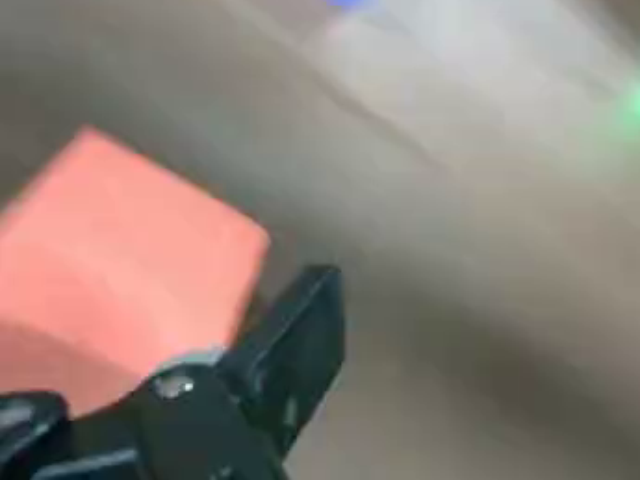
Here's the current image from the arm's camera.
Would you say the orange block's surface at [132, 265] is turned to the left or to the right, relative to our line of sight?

right

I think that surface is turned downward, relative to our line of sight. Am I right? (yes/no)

no

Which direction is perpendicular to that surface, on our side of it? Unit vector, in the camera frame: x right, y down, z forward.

x=0.56, y=-0.43, z=-0.71

